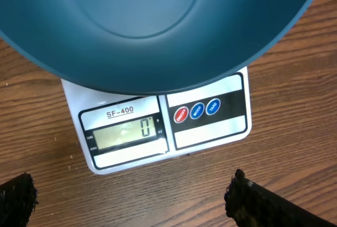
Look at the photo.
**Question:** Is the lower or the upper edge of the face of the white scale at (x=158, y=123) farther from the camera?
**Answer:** the lower edge

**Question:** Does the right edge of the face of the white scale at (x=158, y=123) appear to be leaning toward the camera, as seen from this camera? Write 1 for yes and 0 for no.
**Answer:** 0

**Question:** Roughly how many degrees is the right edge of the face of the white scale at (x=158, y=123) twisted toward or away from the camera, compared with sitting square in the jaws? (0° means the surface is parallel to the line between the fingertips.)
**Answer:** away from the camera by 5 deg

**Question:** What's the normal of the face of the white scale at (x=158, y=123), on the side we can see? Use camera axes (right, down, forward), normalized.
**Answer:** (0.23, 0.25, -0.94)

